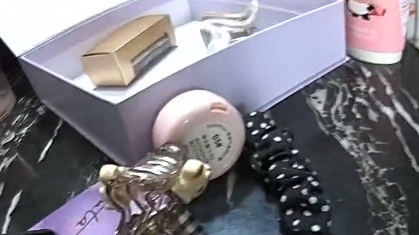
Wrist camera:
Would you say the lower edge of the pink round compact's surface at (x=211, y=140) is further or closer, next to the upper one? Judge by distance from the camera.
Further.
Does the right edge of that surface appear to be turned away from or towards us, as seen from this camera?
Away.
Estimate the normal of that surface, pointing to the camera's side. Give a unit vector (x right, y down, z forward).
(0.42, 0.37, -0.83)
